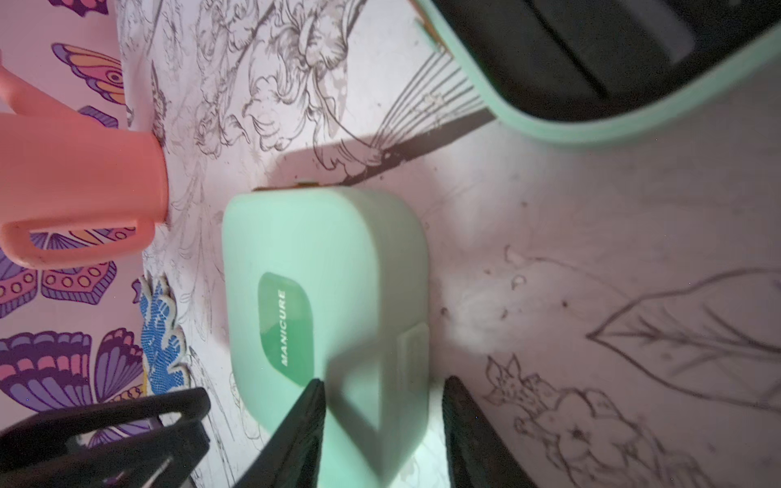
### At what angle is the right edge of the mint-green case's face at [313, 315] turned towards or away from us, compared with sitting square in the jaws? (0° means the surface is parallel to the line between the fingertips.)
towards by 37°

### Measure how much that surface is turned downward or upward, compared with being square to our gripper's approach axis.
up by 18°

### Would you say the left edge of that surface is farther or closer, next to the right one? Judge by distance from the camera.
farther

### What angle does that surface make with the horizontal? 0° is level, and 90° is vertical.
1°

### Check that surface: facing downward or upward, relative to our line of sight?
down

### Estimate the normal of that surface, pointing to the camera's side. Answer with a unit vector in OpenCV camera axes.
(-0.59, 0.12, -0.79)

